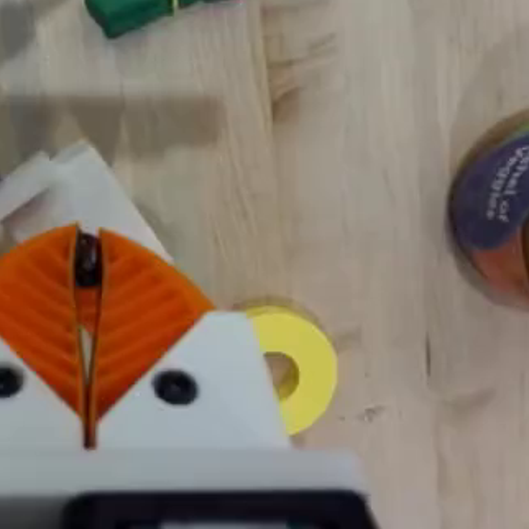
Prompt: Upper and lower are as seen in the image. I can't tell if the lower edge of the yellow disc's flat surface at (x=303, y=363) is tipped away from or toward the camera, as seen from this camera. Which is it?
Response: Away

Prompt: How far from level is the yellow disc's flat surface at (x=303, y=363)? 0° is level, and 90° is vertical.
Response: 1 deg

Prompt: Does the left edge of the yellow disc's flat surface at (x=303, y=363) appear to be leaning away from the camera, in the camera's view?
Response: No

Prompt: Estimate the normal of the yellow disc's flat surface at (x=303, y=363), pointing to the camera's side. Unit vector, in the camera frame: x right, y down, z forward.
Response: x=0.35, y=0.22, z=-0.91

